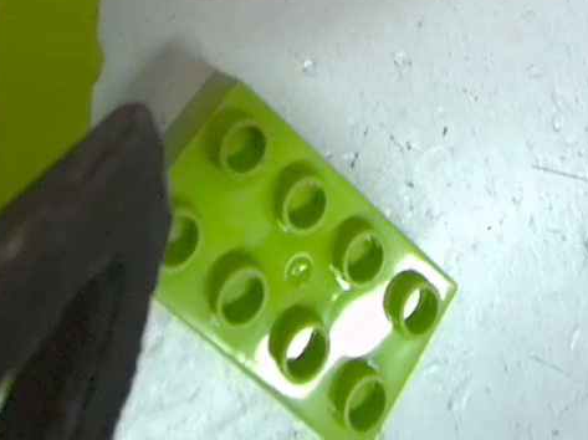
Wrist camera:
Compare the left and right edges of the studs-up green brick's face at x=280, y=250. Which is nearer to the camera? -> left
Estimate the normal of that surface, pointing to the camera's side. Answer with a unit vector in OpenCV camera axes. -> [0.31, 0.24, -0.92]
